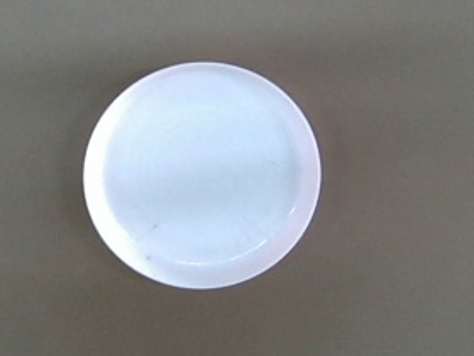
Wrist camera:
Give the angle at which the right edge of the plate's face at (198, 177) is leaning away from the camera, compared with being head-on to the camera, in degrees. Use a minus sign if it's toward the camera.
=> 3
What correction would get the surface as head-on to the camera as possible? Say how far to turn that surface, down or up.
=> Turn it 17° up.
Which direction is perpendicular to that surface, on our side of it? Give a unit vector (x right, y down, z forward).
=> (0.10, 0.30, -0.95)
